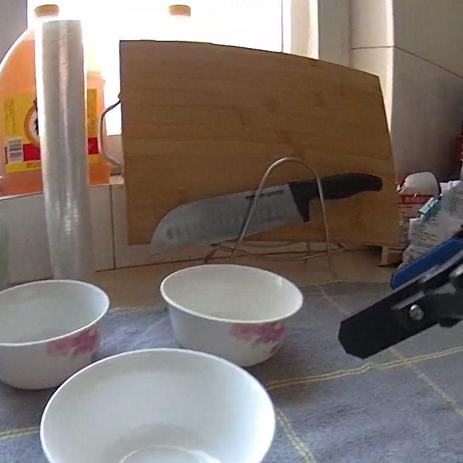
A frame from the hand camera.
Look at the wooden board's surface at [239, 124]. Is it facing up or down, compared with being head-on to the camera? up
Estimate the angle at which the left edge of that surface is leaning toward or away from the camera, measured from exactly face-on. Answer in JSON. {"direction": "toward", "degrees": 21}
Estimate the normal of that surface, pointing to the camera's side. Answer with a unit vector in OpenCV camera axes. x=0.32, y=-0.12, z=-0.94
